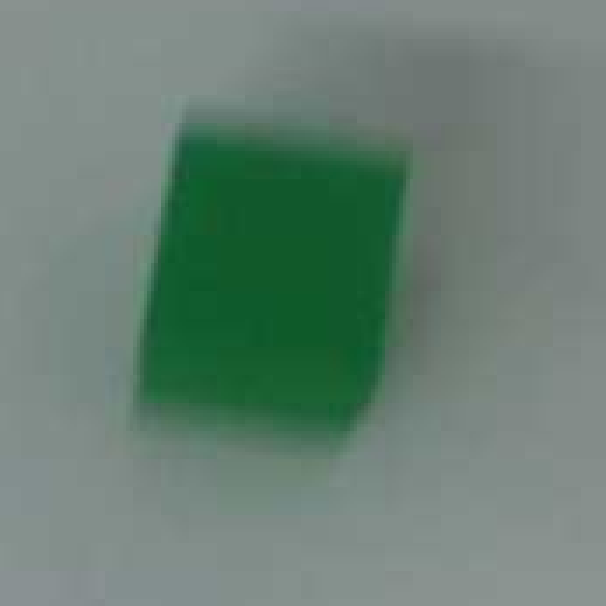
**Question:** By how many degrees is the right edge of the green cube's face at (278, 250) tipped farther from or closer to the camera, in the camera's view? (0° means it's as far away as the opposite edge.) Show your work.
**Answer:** Normal (right, down, forward): [0.15, -0.25, -0.96]
Result: 8 degrees farther from the camera

